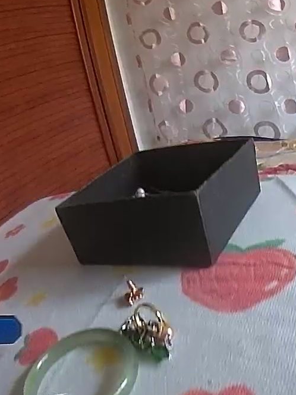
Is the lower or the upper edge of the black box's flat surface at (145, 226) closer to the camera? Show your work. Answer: Normal (right, down, forward): x=-0.48, y=0.43, z=-0.76
Result: the upper edge
